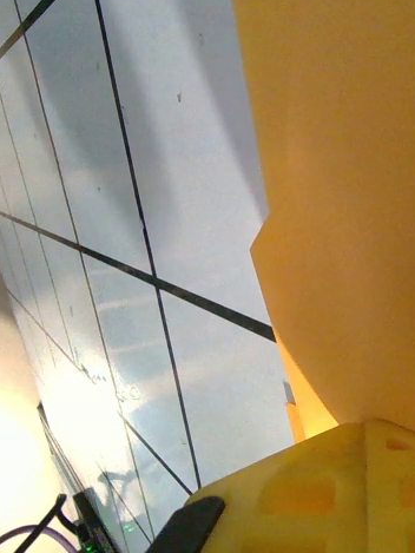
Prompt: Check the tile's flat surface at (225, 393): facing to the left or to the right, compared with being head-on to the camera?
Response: Left.

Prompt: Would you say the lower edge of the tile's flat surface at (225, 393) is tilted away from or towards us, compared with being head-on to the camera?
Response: Away.

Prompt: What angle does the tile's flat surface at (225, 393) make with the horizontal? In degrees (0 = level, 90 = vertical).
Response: 0 degrees.

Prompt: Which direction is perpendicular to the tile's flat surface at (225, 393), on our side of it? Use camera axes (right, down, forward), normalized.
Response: [-0.88, 0.26, -0.40]

